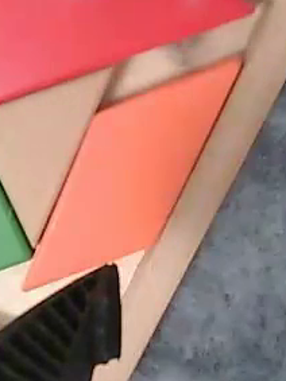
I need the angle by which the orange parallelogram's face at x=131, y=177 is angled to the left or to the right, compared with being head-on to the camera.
1 degree right
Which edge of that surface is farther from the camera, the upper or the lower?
lower
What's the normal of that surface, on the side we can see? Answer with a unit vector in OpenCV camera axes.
x=0.03, y=0.33, z=-0.94
